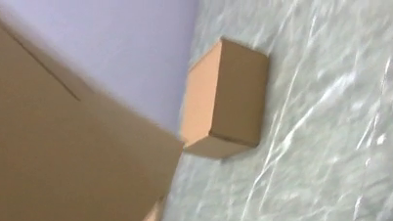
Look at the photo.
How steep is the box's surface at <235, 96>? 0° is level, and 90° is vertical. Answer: 89 degrees
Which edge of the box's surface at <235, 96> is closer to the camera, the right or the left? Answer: the left edge
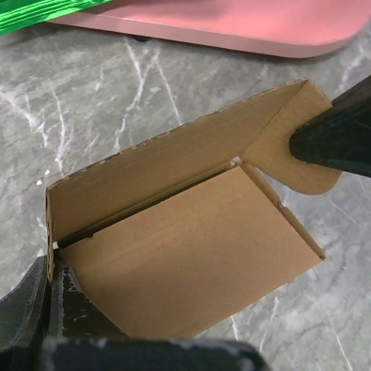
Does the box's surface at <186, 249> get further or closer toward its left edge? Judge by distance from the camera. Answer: closer
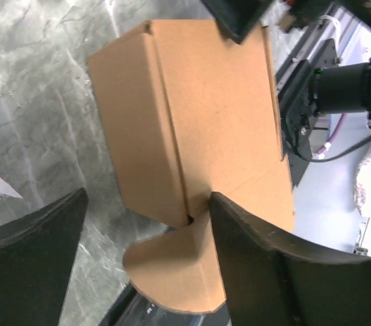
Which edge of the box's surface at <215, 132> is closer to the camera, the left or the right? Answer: the left edge
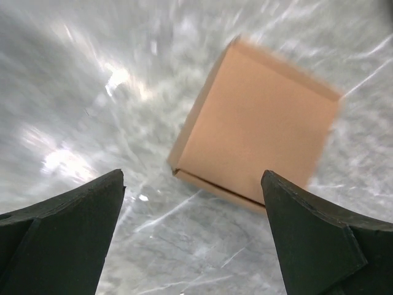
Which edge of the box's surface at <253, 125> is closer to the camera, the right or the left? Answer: the left edge
